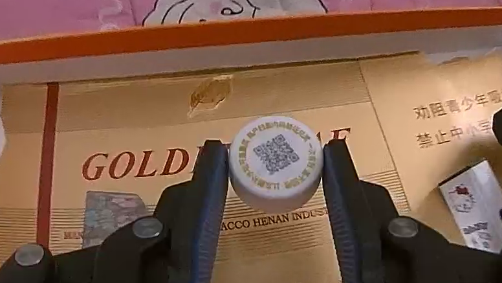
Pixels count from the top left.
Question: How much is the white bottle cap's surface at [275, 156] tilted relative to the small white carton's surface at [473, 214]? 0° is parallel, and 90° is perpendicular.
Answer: 84°

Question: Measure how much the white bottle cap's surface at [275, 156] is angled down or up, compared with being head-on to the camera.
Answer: 25° up

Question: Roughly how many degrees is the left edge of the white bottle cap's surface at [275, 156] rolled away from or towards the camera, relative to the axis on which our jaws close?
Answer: 1° towards the camera

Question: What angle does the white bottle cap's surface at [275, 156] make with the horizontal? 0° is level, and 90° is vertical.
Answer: 5°

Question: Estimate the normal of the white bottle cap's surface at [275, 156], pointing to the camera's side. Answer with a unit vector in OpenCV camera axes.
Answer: x=-0.02, y=-0.45, z=-0.89

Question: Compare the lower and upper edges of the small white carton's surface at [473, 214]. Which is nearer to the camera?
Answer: The upper edge

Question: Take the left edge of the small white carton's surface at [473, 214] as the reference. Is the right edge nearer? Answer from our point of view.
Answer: Yes

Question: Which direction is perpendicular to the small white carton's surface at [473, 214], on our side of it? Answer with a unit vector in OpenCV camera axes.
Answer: x=-0.94, y=0.25, z=-0.22

